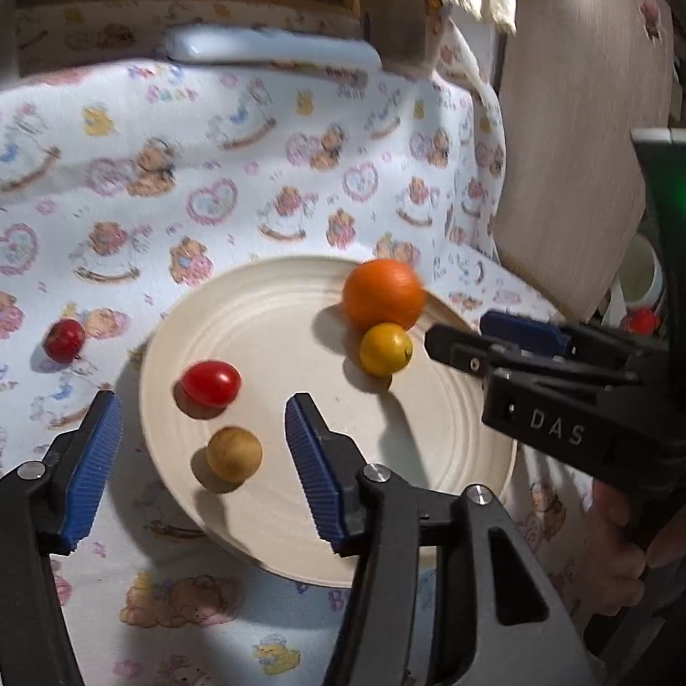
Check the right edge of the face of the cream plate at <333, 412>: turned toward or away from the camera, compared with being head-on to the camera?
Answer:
Away.
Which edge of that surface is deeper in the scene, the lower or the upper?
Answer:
Upper.
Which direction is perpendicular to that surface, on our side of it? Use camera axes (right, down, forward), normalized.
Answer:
[0.28, -0.65, -0.70]
